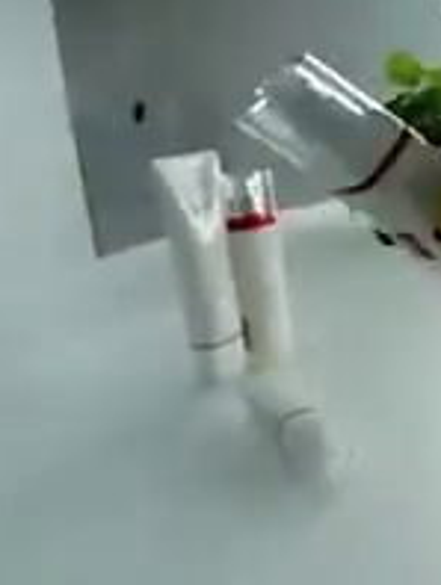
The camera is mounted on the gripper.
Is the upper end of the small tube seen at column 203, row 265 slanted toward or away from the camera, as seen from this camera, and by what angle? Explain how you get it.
Ends: upper column 185, row 155; lower column 222, row 378
Axis, lower to upper (right, down, forward): x=-0.16, y=-0.97, z=-0.20
Result: 9 degrees toward.
